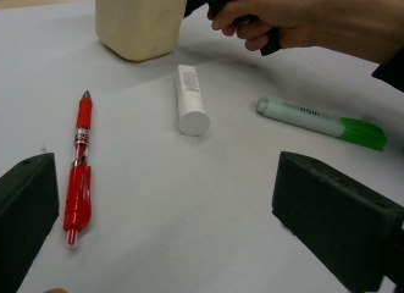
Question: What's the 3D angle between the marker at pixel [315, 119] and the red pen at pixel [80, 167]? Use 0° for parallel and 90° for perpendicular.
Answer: 66°.

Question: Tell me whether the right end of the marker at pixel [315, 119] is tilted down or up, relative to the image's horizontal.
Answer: Down.

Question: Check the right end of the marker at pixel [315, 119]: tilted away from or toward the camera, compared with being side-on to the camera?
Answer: Away from the camera.

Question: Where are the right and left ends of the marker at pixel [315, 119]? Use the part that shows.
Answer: [387, 140] and [257, 102]

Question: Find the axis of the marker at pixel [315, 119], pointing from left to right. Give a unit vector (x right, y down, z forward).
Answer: [0.95, 0.31, 0.08]

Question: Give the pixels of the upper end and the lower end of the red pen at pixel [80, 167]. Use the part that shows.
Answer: [85, 90] and [74, 247]

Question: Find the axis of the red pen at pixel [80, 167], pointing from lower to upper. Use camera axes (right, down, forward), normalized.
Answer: [-0.25, -0.73, 0.64]

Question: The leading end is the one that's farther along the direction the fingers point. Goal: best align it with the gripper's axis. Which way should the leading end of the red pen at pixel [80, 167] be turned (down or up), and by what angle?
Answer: Turn it 30° down.

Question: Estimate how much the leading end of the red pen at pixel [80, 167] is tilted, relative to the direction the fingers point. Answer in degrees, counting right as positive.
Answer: -7

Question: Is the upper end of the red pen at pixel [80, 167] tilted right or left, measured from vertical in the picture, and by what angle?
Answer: 4° right.

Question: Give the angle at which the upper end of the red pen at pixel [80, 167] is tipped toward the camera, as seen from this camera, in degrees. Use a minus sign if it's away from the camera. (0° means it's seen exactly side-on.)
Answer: -42

